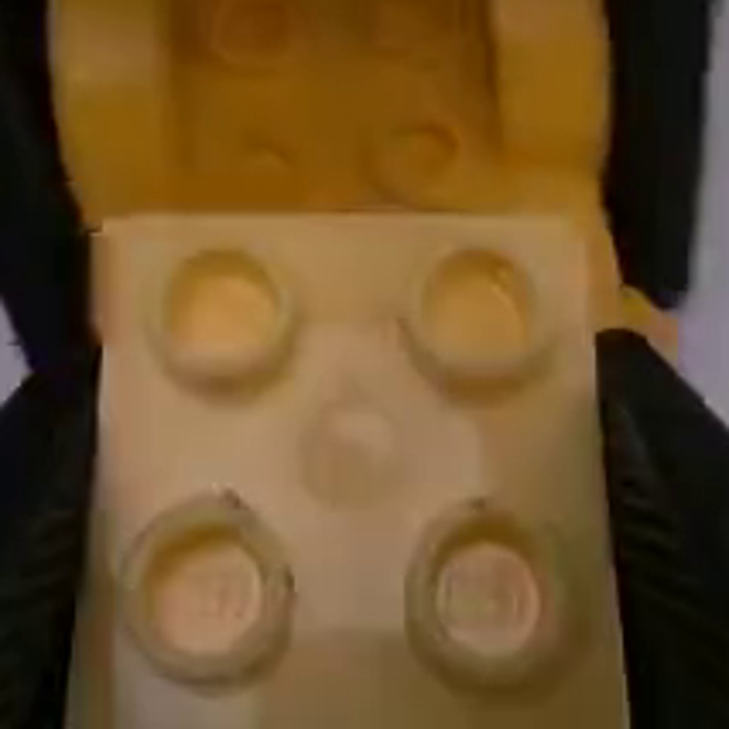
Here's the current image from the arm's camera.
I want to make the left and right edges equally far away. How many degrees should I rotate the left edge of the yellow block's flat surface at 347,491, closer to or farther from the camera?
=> Turn it farther from the camera by 2°
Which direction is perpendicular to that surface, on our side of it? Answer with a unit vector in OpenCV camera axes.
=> x=0.04, y=-0.18, z=-0.98
